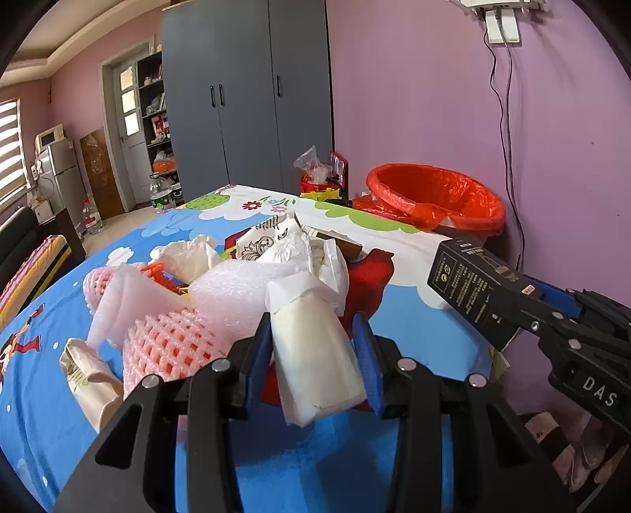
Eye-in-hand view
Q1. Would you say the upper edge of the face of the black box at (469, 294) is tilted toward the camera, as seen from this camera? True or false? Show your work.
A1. Normal (right, down, forward): [-0.94, 0.13, -0.33]
Result: true

